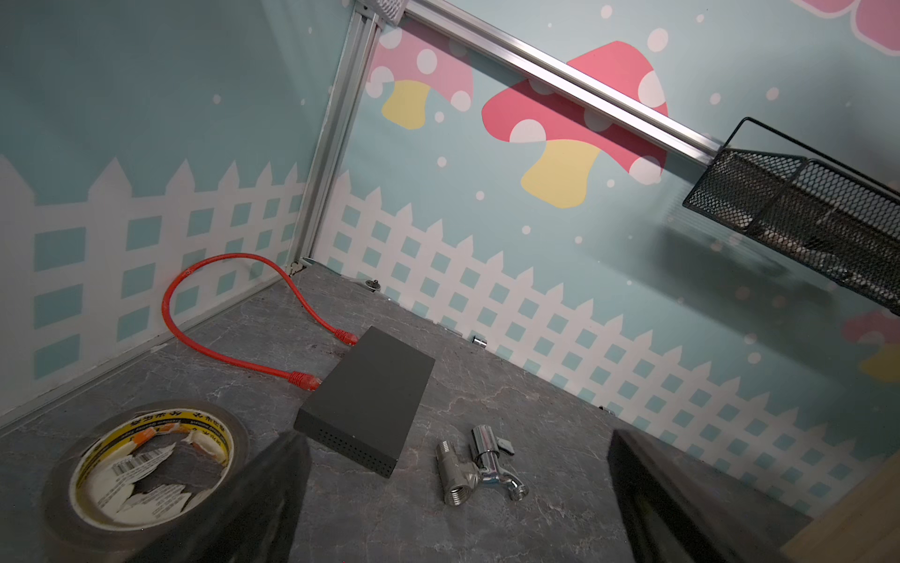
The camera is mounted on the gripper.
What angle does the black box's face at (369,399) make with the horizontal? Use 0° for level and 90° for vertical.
1 deg.

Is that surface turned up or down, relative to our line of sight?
Up.

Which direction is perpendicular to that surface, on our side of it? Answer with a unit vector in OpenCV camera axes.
x=0.41, y=-0.84, z=-0.36

